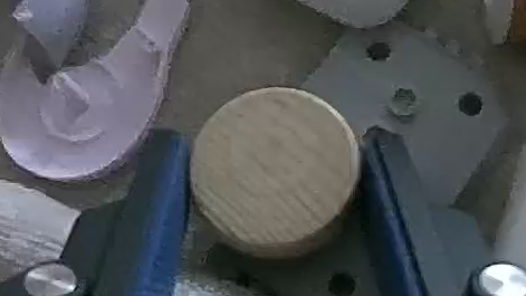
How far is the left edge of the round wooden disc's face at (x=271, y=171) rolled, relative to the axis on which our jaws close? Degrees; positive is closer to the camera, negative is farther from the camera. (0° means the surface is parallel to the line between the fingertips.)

-10

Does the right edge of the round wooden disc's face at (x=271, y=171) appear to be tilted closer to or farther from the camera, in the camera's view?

Closer.

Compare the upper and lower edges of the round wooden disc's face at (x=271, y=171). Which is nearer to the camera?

Lower.

